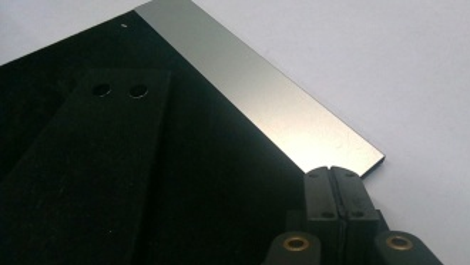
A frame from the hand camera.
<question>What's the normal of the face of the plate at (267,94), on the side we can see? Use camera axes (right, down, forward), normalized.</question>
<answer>(-0.18, -0.60, -0.78)</answer>
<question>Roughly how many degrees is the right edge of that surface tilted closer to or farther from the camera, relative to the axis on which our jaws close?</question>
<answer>closer by 1 degree</answer>
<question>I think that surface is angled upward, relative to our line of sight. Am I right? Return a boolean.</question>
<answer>true</answer>
